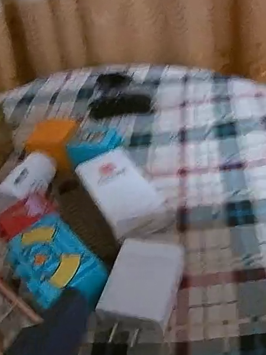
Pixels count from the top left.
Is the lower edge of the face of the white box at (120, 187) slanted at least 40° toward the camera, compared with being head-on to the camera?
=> yes
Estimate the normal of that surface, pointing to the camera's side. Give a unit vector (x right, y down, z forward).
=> [-0.17, -0.76, -0.62]
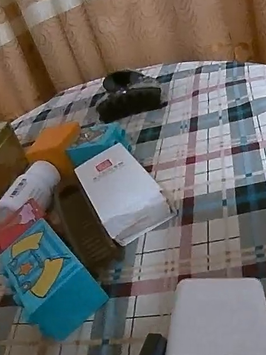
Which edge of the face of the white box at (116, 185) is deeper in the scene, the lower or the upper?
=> the upper edge
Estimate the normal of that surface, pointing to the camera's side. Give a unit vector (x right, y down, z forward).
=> [-0.35, -0.75, -0.56]
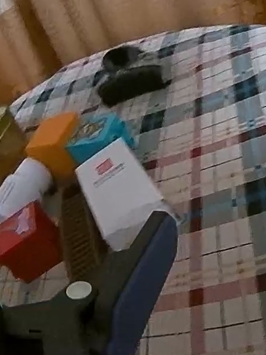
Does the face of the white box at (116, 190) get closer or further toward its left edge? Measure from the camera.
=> further
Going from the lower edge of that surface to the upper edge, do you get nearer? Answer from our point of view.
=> no
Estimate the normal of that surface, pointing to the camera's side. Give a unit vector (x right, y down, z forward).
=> [-0.46, -0.66, -0.60]
